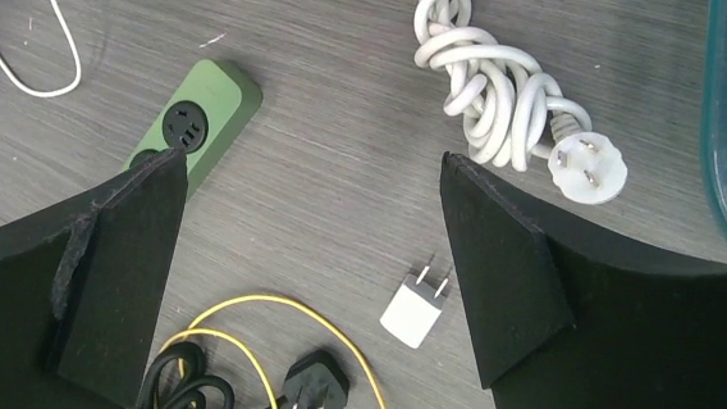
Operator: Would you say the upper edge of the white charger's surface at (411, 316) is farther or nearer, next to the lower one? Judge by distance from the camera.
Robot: nearer
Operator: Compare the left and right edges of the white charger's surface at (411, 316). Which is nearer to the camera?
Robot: the right edge
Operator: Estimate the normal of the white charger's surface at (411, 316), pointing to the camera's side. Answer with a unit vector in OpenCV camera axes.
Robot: x=-0.24, y=0.14, z=-0.96
